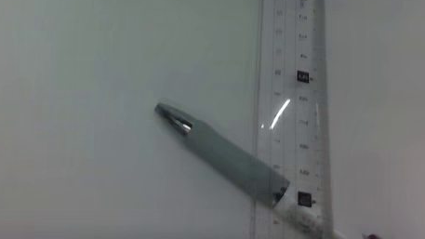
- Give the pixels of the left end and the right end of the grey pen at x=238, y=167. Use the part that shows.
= x=157, y=104 and x=328, y=237
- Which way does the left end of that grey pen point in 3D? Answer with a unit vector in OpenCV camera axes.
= [-0.80, -0.60, 0.01]
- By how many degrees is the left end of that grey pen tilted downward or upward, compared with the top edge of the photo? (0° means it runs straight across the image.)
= 38 deg up.
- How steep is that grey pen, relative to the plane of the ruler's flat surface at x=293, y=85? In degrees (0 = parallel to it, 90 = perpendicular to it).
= 2 deg.
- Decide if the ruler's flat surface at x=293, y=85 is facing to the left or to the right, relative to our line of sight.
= Right.
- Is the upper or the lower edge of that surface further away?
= Upper.
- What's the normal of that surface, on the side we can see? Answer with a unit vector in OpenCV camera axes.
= [0.18, -0.31, -0.93]
